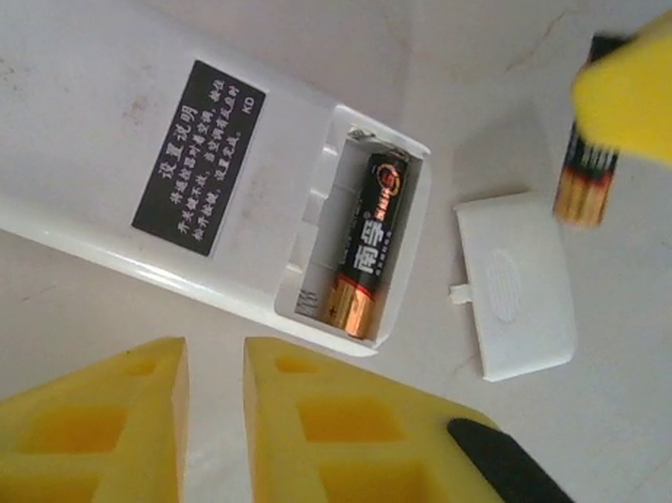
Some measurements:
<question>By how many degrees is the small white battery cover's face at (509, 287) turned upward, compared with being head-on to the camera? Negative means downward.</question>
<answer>-3</answer>
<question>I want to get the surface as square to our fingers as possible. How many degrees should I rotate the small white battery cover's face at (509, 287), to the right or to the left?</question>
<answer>Turn it 21 degrees left</answer>
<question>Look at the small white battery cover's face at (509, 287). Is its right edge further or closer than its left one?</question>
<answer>Further</answer>
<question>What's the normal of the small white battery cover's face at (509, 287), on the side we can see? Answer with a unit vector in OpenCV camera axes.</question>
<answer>x=0.49, y=0.01, z=-0.87</answer>
